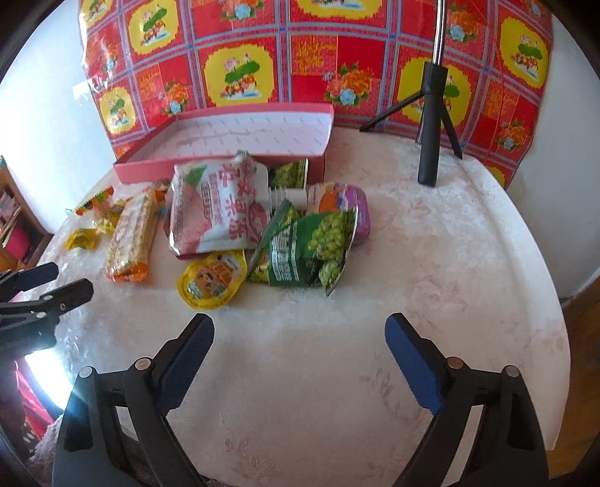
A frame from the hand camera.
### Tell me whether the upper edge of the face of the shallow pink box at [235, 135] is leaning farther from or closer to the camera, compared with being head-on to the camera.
Farther from the camera.

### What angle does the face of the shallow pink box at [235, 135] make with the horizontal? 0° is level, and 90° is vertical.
1 deg.

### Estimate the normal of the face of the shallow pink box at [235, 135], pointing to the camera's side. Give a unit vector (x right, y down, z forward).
x=-0.01, y=-0.62, z=-0.78

